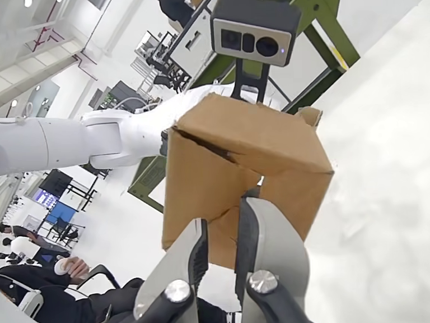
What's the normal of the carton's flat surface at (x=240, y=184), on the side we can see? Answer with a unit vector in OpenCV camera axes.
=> (-0.15, 0.30, -0.94)
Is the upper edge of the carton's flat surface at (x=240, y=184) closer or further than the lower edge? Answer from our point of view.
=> Closer
